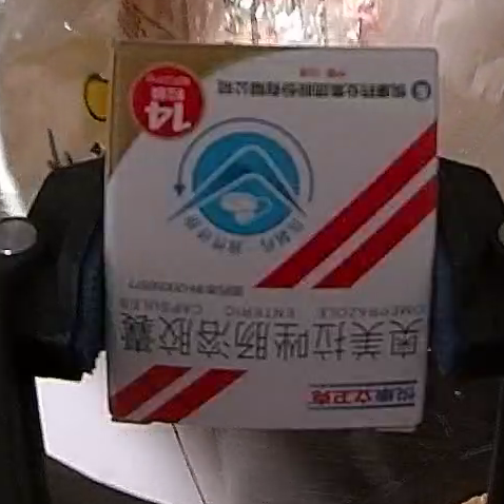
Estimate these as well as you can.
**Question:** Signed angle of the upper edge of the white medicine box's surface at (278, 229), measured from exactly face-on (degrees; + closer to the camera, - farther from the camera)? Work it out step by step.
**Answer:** Normal (right, down, forward): (0.00, 0.16, -0.99)
Result: 7

